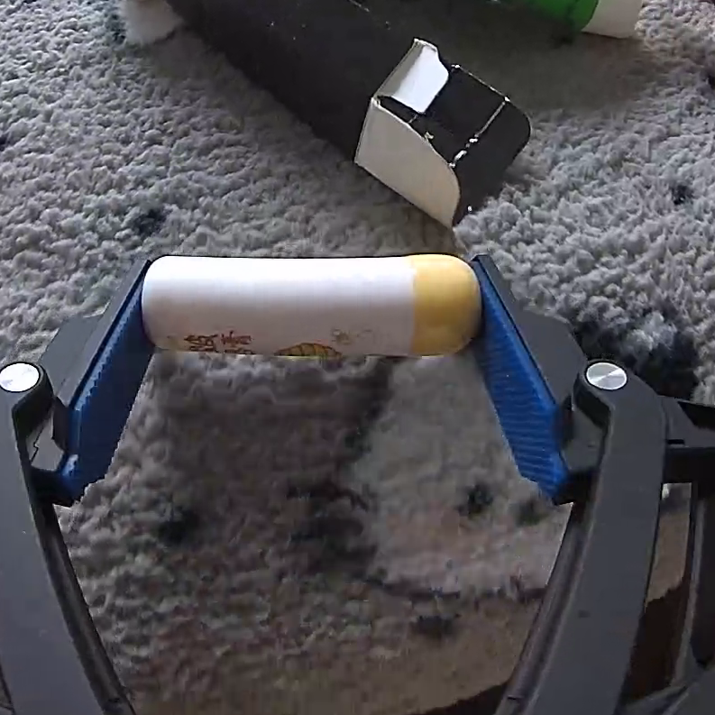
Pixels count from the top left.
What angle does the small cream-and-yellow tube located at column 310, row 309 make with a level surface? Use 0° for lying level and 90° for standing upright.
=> 2°
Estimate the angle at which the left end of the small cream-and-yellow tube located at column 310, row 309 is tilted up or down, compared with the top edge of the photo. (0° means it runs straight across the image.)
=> 0°
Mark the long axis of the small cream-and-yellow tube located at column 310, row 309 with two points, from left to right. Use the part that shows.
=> column 140, row 303 and column 480, row 302
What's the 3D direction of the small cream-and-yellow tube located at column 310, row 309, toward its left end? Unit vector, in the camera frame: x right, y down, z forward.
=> [-1.00, 0.02, -0.05]
